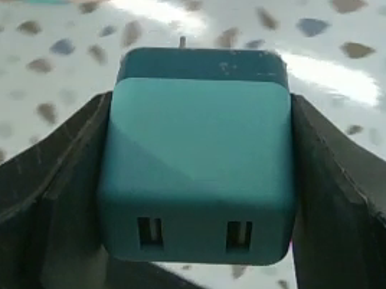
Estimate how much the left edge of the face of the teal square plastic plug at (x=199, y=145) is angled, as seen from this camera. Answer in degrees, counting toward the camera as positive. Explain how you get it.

Normal (right, down, forward): x=-0.01, y=-0.47, z=-0.88
Result: 0

